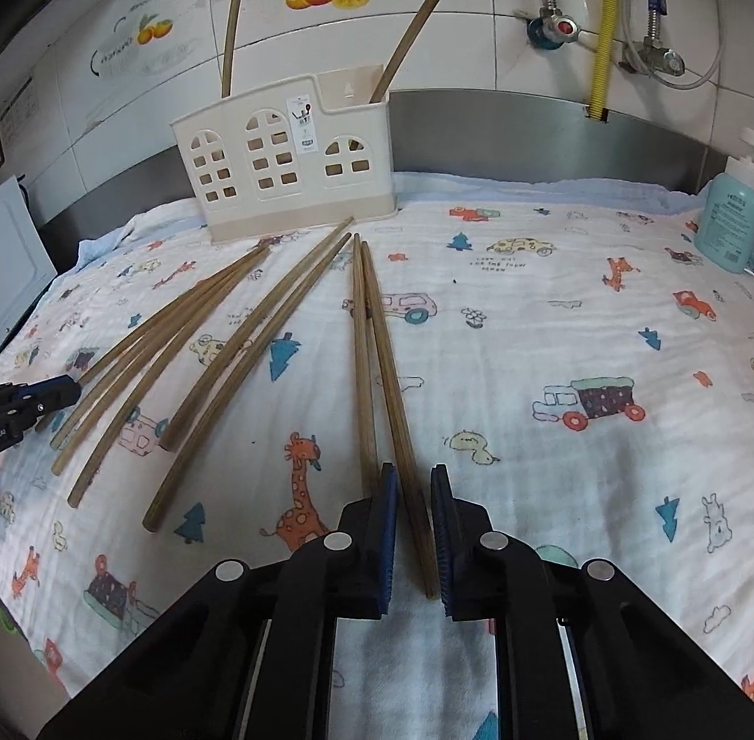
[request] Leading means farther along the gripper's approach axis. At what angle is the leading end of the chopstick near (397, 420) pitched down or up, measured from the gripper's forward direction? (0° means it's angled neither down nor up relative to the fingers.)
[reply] up by 35 degrees
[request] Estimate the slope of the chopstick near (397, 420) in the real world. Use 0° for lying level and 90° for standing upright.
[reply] 0 degrees
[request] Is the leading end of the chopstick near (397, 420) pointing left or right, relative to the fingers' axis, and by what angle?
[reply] left by 13 degrees
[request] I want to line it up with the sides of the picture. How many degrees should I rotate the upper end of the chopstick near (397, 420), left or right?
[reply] turn it right by 11 degrees
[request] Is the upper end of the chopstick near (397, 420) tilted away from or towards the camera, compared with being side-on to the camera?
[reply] away
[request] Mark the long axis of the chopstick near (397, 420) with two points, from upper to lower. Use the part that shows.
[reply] (364, 241) and (435, 597)
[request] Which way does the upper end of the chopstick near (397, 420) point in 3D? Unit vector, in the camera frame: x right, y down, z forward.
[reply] (-0.12, -0.72, 0.69)
